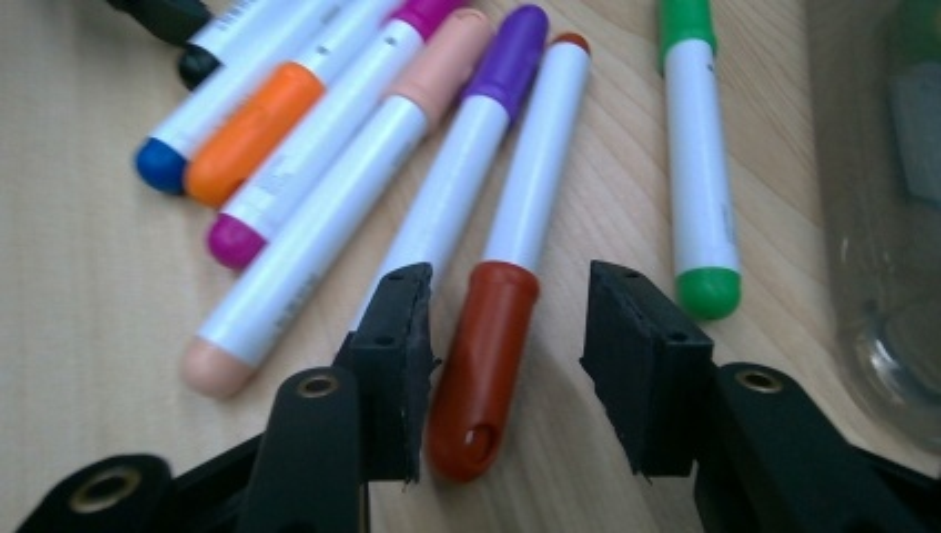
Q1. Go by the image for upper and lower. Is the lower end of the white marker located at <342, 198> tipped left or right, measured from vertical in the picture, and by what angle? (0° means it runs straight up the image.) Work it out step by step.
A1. Ends: lower <197, 390>; upper <482, 14>
Result: 37 degrees left.

